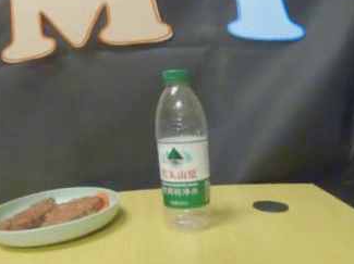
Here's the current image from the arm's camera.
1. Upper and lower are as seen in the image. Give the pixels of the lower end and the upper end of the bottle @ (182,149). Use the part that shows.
(188,230) and (173,69)
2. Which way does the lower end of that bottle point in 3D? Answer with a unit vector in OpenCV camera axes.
x=0.08, y=0.99, z=-0.08
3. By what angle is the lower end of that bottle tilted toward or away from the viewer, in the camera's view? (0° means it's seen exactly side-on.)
1 deg toward
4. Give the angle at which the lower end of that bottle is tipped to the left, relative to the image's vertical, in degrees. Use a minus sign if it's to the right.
-5
